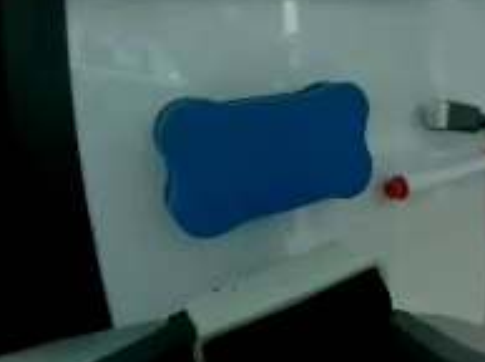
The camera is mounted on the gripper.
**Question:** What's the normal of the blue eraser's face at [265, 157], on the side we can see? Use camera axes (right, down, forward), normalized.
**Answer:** (0.33, 0.13, -0.93)

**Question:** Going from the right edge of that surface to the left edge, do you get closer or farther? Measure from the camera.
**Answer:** closer

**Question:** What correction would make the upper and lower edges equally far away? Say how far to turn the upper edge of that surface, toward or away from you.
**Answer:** turn it 4° away from me

